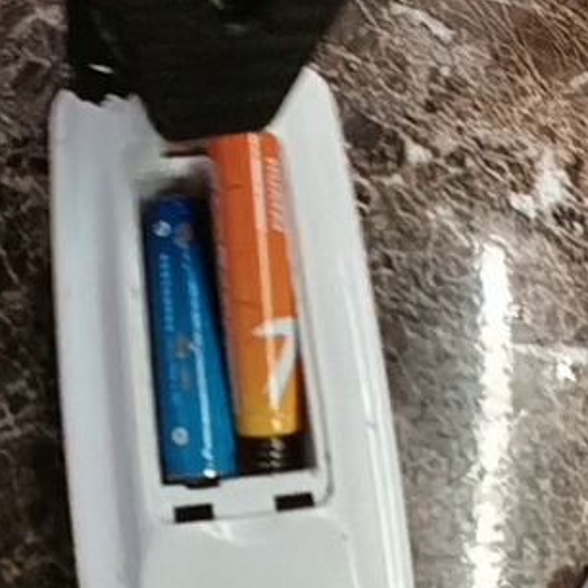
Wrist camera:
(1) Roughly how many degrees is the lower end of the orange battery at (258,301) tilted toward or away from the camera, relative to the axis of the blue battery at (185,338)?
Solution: 11° away.
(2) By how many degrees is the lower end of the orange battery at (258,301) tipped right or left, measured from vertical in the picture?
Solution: 5° right.
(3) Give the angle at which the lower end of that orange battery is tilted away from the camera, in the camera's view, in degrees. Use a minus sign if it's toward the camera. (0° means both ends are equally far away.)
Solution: -6
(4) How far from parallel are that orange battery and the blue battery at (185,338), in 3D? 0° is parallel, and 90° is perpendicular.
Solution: 12°.
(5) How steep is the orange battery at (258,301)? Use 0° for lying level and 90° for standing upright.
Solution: 12°.
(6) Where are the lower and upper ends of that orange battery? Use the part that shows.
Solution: (274,468) and (242,134)
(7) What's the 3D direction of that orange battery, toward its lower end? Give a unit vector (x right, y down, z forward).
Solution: x=0.10, y=0.99, z=-0.10
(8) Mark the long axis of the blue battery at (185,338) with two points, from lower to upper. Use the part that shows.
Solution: (203,480) and (168,196)
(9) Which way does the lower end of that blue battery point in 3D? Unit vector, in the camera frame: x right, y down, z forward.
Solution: x=0.16, y=0.94, z=-0.29
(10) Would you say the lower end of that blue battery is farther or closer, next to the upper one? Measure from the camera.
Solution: Closer.
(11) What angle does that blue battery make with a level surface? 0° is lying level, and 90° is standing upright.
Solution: 0°.
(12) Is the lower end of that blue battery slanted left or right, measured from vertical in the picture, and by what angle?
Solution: 7° right.
